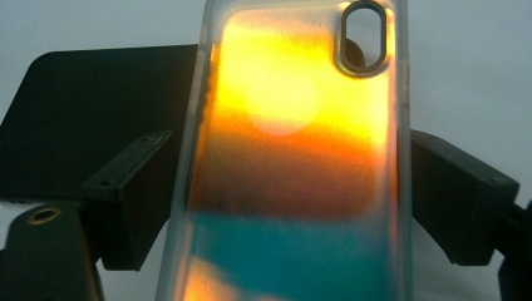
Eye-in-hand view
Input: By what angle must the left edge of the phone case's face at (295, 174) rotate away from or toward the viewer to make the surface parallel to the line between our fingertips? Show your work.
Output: Normal (right, down, forward): [-0.12, -0.23, -0.96]
Line between the fingertips: [1.00, 0.01, 0.01]
Result: turn it 8° toward the viewer
